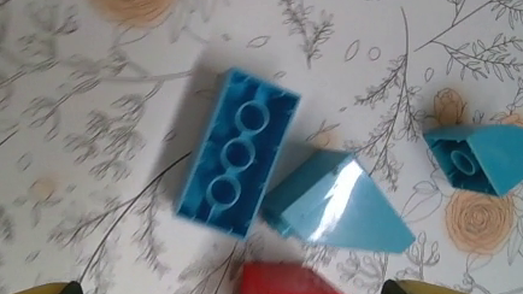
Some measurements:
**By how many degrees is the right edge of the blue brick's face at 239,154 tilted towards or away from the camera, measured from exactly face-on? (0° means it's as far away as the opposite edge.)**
away by 6 degrees

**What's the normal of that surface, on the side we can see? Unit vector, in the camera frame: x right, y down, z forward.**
(0.14, 0.00, -0.99)

